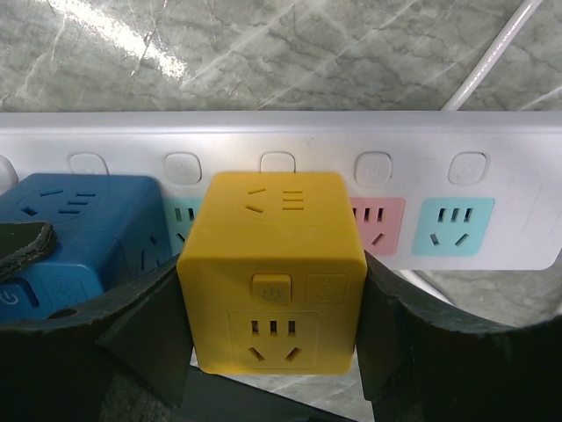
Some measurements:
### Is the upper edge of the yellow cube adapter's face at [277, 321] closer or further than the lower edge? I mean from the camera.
Closer.

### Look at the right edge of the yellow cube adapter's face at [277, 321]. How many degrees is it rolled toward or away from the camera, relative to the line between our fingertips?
0 degrees.

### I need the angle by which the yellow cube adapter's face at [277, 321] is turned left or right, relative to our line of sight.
2 degrees left.

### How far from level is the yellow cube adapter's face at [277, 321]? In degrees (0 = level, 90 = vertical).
4 degrees.

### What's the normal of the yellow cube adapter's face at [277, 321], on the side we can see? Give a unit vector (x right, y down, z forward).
(-0.02, 0.48, -0.88)

